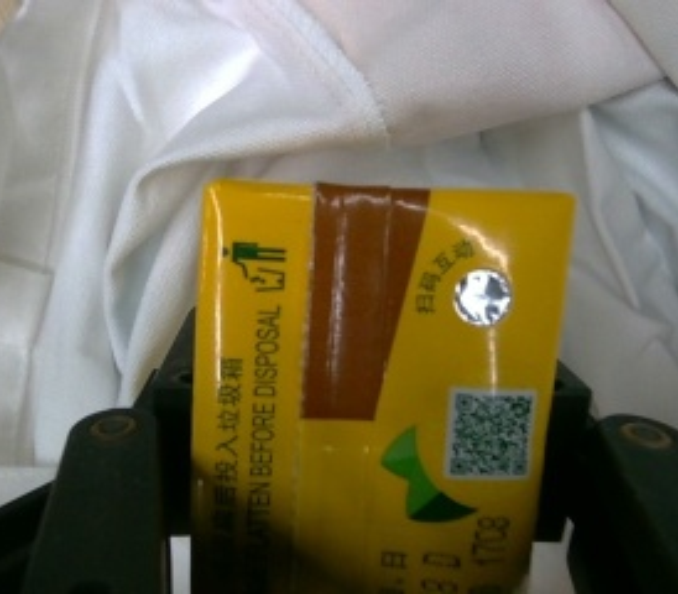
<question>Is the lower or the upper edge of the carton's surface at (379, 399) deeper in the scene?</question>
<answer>Lower.</answer>
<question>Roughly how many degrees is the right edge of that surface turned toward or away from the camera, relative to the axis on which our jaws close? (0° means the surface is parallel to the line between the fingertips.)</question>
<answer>Toward by 2°.</answer>
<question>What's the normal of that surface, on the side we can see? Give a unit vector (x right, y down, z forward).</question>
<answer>x=0.07, y=0.12, z=-0.99</answer>
